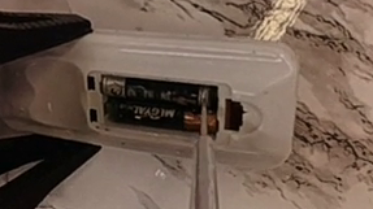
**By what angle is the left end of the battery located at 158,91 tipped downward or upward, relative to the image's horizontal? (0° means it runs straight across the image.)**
5° upward

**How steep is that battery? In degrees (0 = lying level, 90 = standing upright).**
14°

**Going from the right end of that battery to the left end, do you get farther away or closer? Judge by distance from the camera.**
farther away

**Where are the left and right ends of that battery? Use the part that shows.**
100,86 and 217,97

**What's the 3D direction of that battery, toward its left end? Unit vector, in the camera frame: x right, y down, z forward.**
x=-0.97, y=-0.09, z=0.23

